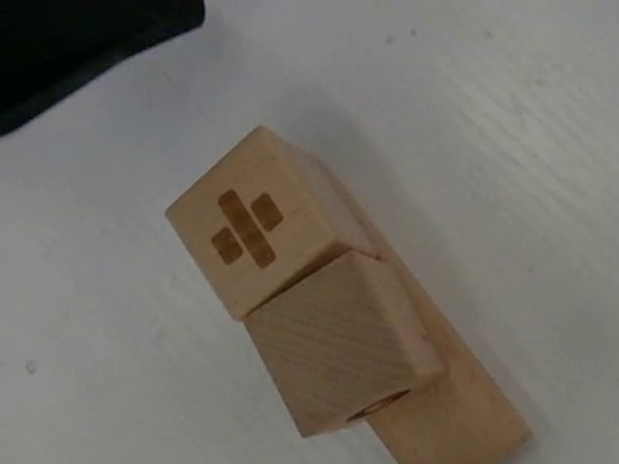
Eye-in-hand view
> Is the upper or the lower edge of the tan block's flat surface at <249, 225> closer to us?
The lower edge.
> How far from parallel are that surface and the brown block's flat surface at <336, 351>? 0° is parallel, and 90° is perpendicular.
2°.
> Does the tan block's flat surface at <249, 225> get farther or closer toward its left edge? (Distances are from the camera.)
Farther.
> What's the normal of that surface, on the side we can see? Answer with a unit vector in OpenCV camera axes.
(-0.38, -0.16, -0.91)
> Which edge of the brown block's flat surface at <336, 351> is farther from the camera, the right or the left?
The left edge.
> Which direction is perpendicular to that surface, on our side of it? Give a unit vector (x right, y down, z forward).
(-0.39, -0.19, -0.90)
